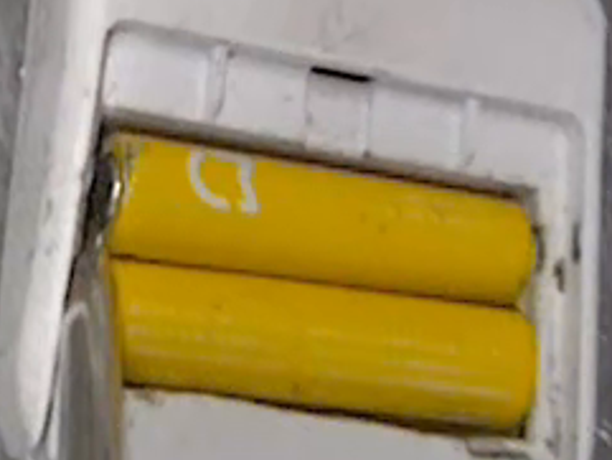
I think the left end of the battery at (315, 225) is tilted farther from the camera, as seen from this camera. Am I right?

no

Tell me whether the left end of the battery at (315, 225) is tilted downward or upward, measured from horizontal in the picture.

up

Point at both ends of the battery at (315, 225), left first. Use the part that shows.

(101, 192) and (537, 259)

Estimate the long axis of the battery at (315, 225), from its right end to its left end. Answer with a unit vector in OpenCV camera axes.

x=-0.93, y=-0.13, z=-0.35

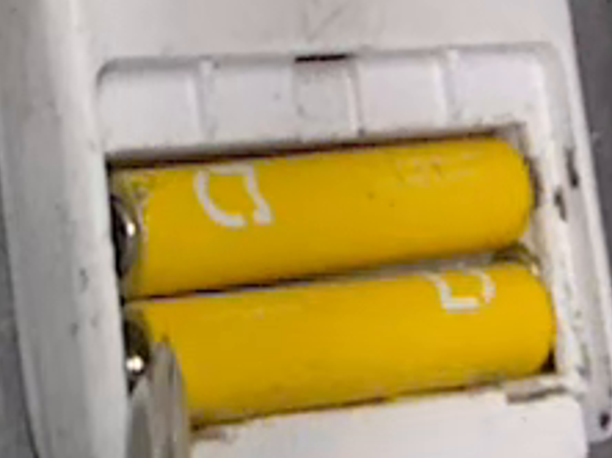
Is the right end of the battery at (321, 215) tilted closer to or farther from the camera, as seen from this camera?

farther

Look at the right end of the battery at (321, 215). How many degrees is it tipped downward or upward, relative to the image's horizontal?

up by 7°

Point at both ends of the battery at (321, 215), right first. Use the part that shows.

(533, 189) and (113, 241)

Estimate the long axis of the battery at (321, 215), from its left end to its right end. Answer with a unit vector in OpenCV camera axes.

x=0.91, y=-0.11, z=0.40

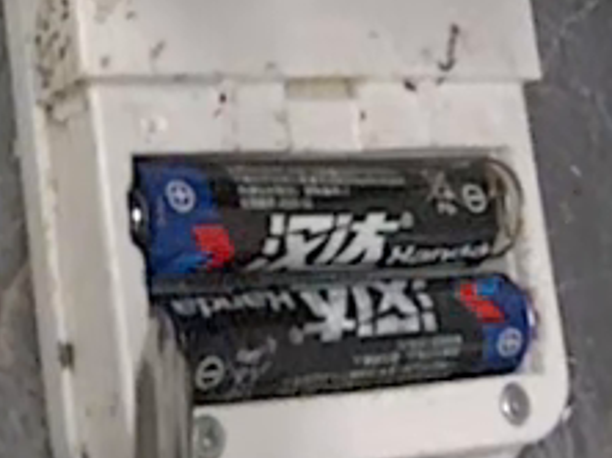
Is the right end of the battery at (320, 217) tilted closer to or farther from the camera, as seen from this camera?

farther

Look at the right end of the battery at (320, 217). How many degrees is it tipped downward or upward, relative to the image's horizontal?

up by 1°

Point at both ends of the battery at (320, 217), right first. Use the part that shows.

(514, 215) and (128, 219)

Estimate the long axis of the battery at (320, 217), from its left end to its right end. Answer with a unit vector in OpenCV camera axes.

x=0.79, y=-0.01, z=0.62

